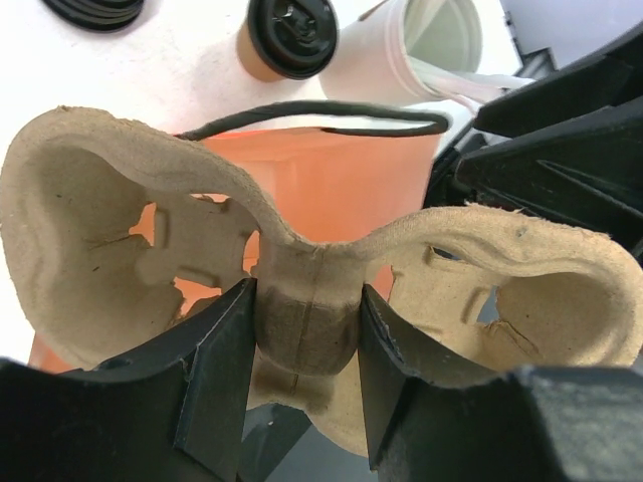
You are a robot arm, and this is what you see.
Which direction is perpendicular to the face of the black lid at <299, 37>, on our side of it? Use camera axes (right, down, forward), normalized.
x=0.49, y=0.16, z=-0.86

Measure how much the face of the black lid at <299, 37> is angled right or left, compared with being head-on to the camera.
Right by 28°

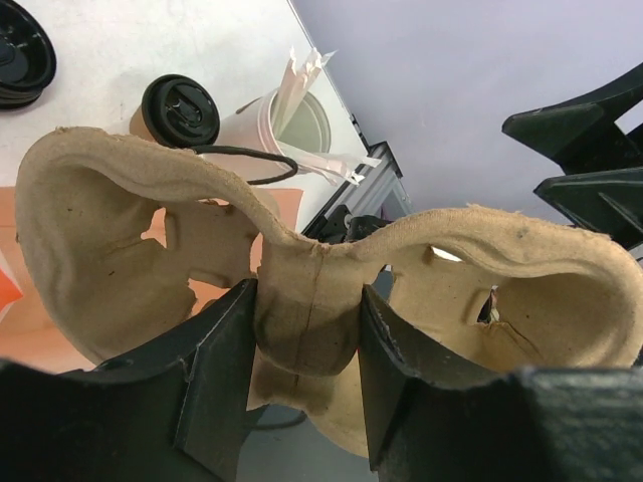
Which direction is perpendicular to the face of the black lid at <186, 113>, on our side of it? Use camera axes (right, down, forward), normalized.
x=0.72, y=-0.08, z=-0.69

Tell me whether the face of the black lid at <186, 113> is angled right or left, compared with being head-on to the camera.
Right

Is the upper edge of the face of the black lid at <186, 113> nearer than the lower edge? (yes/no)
No

